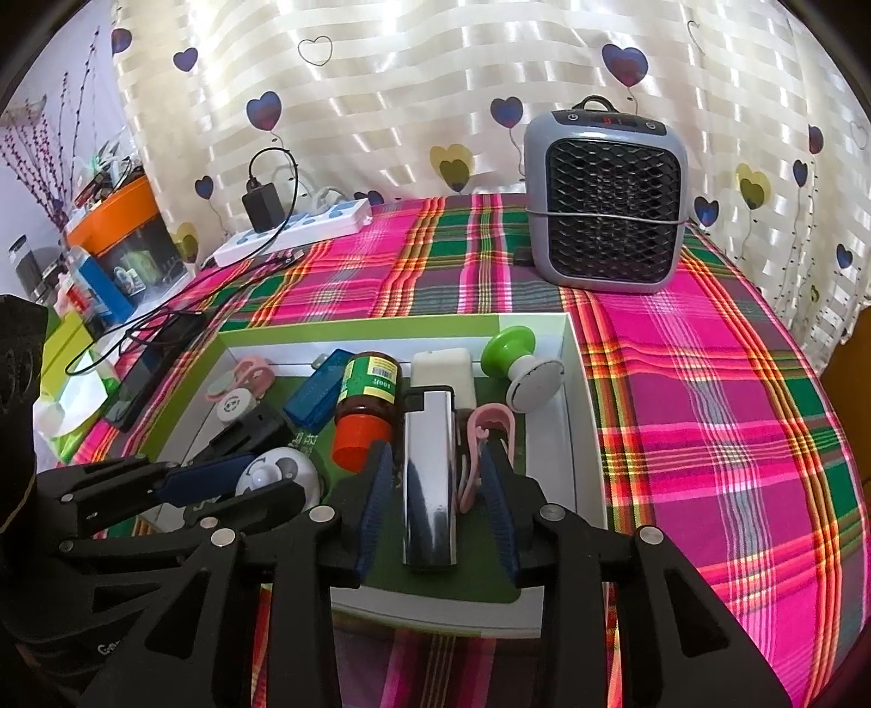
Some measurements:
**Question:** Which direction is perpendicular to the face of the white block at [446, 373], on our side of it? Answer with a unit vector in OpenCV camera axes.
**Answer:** x=-0.14, y=-0.69, z=-0.71

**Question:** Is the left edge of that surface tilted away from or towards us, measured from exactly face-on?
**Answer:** Away

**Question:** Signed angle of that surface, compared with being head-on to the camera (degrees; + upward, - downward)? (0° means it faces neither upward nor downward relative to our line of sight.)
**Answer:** 41

